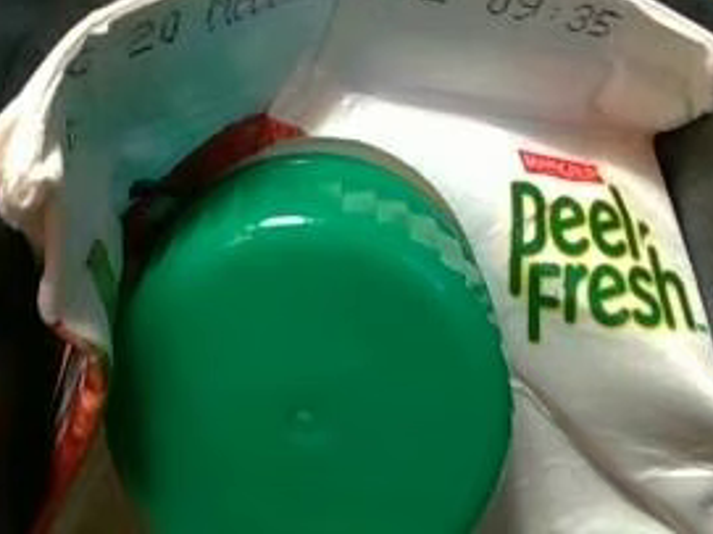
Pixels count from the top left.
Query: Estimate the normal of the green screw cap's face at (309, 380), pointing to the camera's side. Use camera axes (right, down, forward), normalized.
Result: [0.10, 0.32, -0.94]
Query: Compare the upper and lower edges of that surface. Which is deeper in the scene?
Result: lower
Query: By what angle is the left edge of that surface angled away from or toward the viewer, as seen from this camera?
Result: toward by 3°
